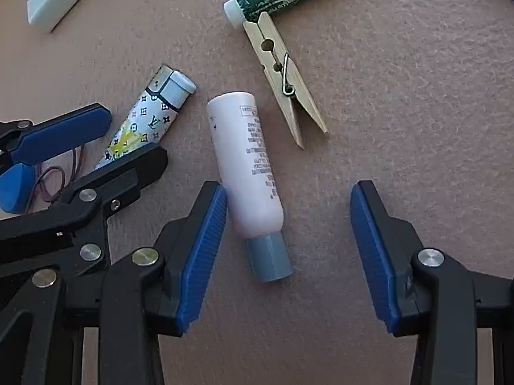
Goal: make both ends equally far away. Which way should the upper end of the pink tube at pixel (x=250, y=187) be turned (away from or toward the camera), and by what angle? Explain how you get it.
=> Ends: upper (x=227, y=92); lower (x=275, y=281)
Axis, lower to upper (right, down, forward): x=-0.24, y=-0.97, z=-0.01
Result: 0°.
